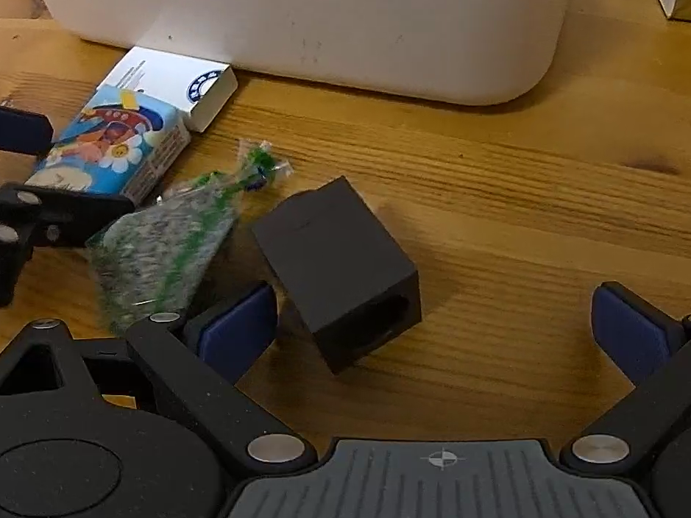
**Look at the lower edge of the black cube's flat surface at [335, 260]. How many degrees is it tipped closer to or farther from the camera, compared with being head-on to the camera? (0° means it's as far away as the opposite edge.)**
32° closer

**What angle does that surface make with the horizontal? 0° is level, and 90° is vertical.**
2°

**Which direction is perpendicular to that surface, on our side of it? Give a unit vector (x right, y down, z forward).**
[-0.17, -0.52, -0.84]

